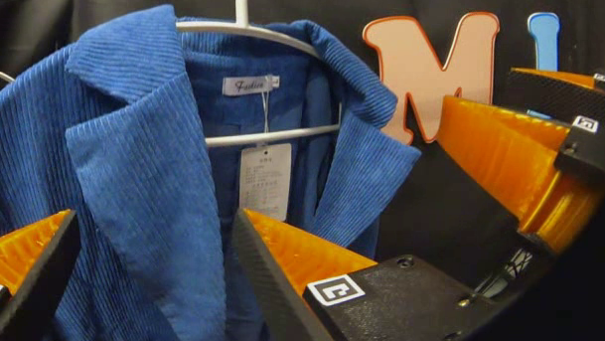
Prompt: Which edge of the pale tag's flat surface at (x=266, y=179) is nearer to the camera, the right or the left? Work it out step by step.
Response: Normal (right, down, forward): [0.42, 0.37, -0.83]
Result: left

